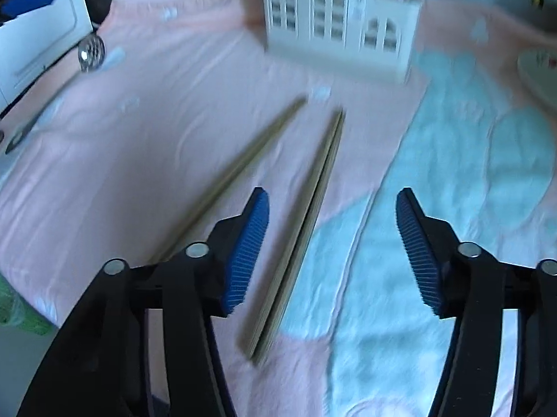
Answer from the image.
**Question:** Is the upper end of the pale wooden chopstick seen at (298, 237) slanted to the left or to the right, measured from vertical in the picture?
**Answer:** right

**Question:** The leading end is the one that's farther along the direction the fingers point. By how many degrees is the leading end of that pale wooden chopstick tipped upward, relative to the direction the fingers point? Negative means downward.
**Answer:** 26

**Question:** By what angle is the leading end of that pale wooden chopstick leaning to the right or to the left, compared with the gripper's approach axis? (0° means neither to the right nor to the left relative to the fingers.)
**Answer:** right by 15°

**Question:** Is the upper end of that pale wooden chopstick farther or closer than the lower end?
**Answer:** farther

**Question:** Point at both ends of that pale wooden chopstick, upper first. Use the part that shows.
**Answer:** (341, 110) and (254, 361)

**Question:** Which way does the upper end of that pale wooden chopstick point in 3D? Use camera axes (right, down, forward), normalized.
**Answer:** [0.34, -0.82, 0.47]

